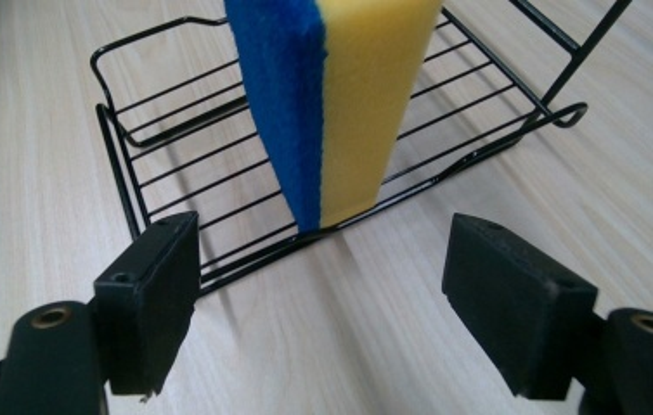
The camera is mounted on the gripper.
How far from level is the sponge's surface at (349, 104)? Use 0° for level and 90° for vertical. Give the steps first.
Normal (right, down, forward): [0.38, 0.84, -0.39]
Up: [-0.02, -0.43, -0.90]
Result: 89 degrees
